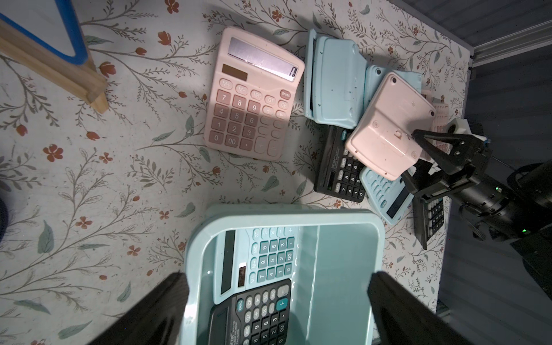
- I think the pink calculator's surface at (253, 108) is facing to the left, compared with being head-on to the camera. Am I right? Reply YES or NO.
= NO
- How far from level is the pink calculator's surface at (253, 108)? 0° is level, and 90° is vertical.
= 8°
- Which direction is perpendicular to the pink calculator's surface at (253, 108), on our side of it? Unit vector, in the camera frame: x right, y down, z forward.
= [0.38, 0.24, -0.89]
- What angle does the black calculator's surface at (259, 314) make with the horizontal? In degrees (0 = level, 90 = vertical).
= 9°
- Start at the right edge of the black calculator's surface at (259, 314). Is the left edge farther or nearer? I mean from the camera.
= Nearer
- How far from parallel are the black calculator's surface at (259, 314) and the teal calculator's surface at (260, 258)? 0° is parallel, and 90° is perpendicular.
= 2°
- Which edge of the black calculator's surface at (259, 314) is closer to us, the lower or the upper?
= Upper
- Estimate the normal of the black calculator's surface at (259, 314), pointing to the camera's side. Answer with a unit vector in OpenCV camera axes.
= [0.54, 0.11, -0.83]
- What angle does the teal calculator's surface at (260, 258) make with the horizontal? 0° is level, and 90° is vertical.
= 11°
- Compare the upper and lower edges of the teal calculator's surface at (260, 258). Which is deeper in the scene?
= Lower
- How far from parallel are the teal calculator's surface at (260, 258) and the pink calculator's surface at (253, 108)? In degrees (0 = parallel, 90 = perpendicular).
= 15°
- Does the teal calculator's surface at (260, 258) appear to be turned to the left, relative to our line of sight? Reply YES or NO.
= NO
